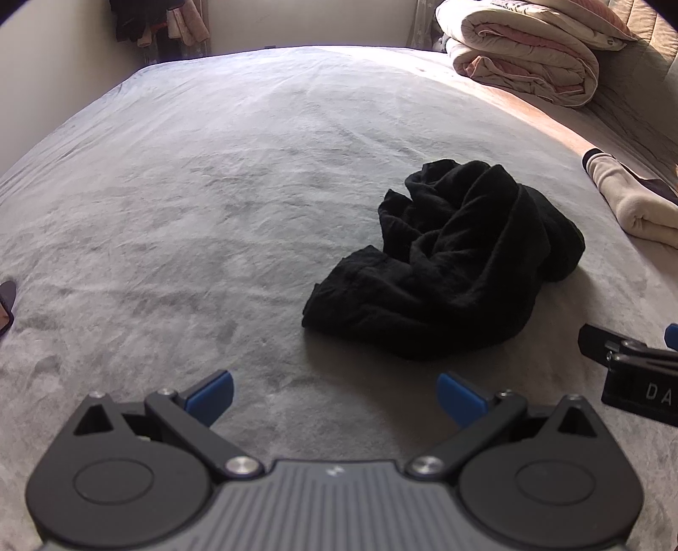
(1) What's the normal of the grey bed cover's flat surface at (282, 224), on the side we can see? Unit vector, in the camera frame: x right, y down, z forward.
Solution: [0.00, -0.66, -0.75]
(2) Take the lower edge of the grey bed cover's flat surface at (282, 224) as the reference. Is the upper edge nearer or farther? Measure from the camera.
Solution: Farther.
